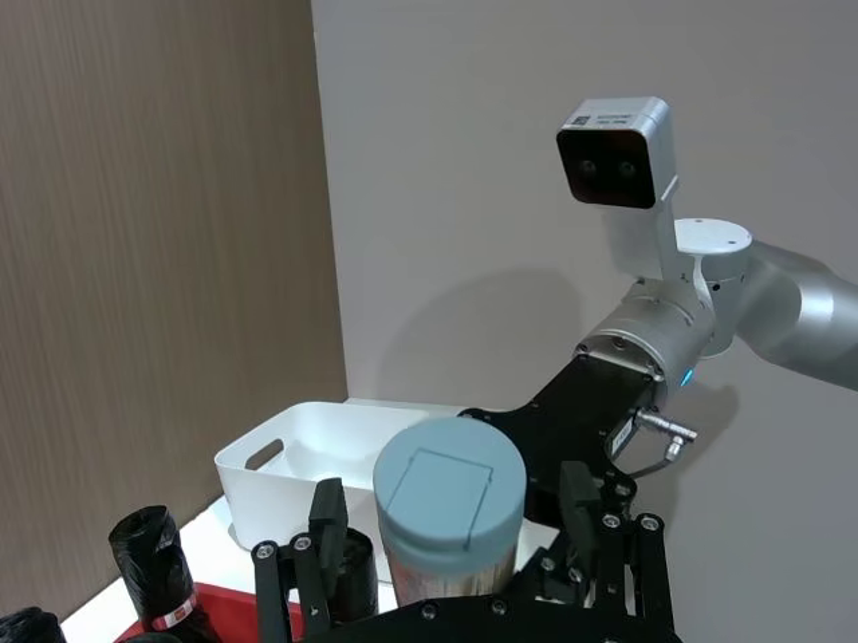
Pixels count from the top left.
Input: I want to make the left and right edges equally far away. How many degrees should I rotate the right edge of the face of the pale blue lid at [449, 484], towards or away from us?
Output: turn it away from us by 3°
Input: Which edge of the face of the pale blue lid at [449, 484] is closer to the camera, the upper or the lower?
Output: lower
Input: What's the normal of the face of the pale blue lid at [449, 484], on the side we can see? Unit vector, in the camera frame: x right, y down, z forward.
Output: (-0.07, -0.80, -0.60)
